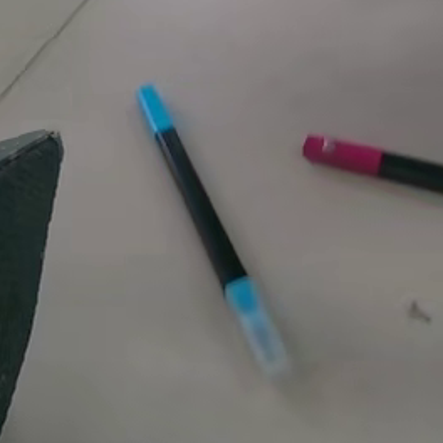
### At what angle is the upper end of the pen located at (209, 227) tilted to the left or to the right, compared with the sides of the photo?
To the left by 26°.

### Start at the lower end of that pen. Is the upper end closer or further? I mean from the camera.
Further.

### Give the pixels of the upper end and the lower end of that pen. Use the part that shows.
(141, 87) and (280, 374)

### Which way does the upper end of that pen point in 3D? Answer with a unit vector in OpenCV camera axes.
(-0.37, -0.73, 0.57)

